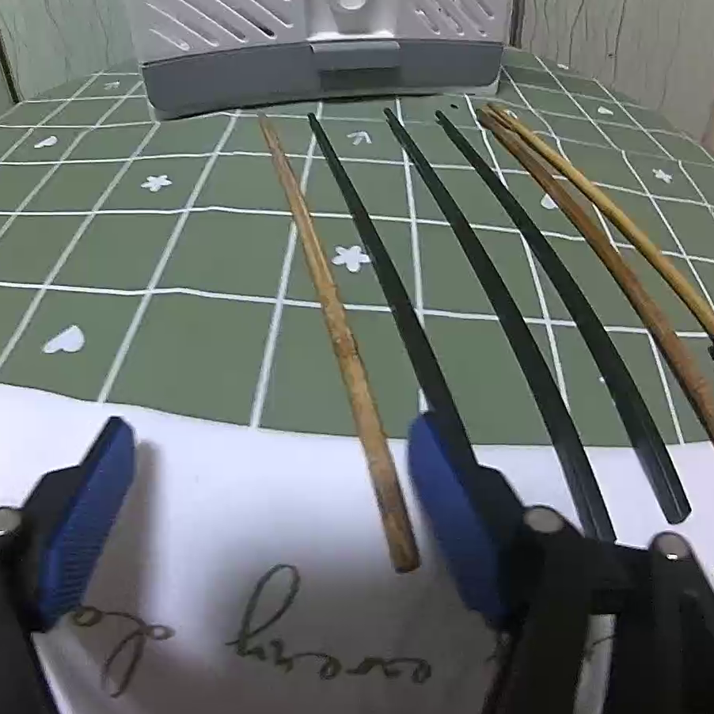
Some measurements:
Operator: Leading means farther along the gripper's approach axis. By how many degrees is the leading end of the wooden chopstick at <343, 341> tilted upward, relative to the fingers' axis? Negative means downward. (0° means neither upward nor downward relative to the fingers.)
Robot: 31
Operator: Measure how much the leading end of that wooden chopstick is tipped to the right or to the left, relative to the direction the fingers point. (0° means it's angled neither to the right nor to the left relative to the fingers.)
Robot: 10 degrees to the left
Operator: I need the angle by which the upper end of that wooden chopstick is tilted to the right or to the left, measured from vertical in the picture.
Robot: 18 degrees to the left
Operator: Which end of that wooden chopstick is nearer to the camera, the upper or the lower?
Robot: The lower end
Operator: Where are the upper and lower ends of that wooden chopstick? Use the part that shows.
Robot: <264, 114> and <411, 570>
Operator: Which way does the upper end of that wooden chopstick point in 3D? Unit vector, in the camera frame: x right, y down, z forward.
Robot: [-0.26, -0.79, 0.56]
